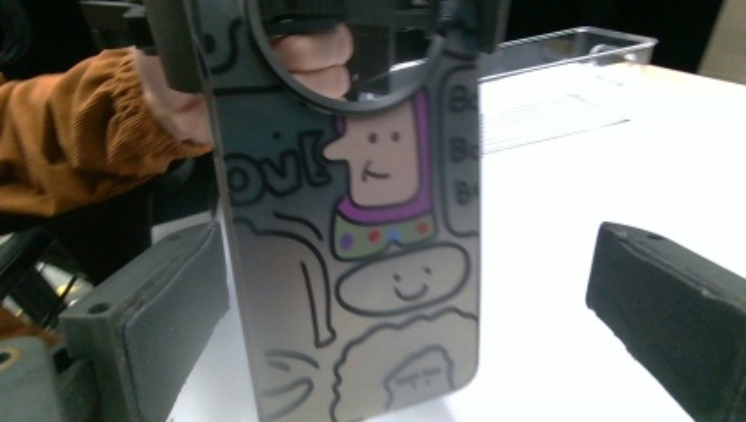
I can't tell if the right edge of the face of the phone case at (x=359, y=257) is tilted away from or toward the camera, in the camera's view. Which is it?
Away.

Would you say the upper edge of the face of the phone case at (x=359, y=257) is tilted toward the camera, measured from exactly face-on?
Yes.

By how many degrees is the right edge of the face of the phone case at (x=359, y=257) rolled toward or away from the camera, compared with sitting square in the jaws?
Away by 15 degrees.

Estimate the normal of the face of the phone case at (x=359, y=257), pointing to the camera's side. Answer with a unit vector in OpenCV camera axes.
(0.26, 0.22, -0.94)

